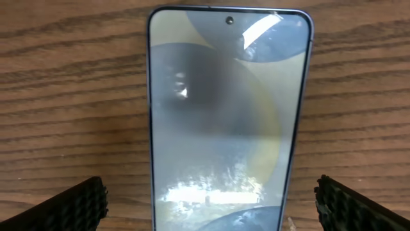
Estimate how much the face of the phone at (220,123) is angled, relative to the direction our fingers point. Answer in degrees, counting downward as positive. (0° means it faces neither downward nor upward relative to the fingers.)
-11
